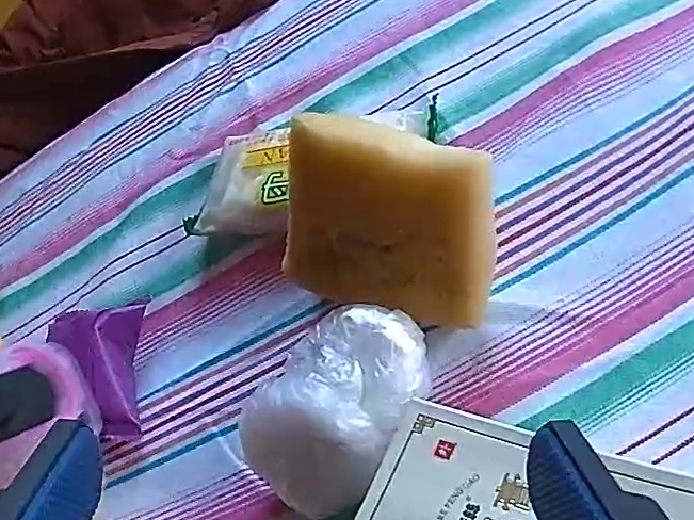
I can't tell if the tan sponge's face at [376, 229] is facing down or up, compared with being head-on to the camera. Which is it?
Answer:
down
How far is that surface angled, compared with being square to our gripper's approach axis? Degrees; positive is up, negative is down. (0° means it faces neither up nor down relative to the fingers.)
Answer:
-11
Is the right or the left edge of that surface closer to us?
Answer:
the right edge
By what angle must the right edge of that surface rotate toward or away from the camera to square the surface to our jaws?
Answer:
turn it away from the camera by 29 deg
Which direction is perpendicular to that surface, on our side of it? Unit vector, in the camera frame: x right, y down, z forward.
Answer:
[-0.44, 0.40, -0.81]
